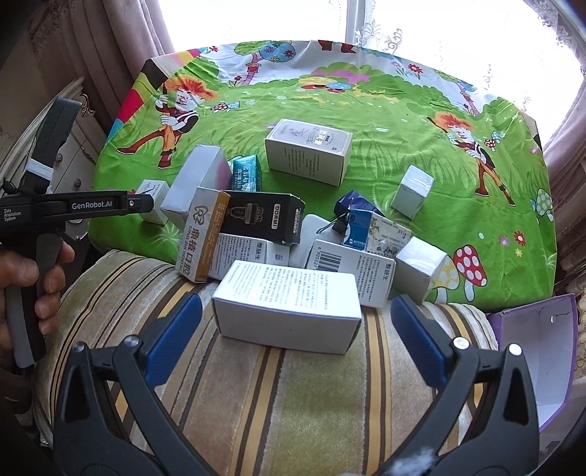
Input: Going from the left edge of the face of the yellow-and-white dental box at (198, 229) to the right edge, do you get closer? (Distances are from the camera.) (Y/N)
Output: Y
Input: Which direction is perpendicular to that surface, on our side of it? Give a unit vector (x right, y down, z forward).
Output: x=-0.34, y=-0.14, z=-0.93
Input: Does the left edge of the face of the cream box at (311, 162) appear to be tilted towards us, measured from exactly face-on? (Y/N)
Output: N
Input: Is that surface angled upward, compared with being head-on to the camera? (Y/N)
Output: N
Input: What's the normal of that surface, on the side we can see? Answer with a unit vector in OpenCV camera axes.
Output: x=-0.37, y=0.81, z=-0.45
